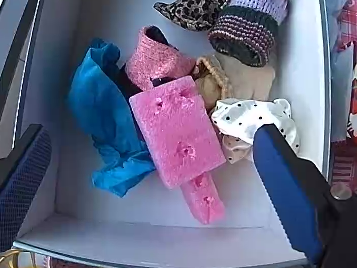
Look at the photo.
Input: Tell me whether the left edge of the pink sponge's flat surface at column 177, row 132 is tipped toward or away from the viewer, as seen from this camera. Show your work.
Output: Normal (right, down, forward): [0.29, 0.02, -0.96]
Result: toward the viewer
